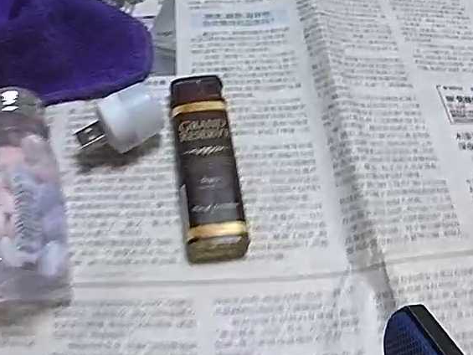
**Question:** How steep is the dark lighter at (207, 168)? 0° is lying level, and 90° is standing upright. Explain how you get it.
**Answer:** Ends: lower (224, 261); upper (189, 75)
Axis, upper to lower (right, down, forward): [0.19, 0.86, -0.48]
Up: [0.03, -0.50, -0.86]
Result: 1 deg.

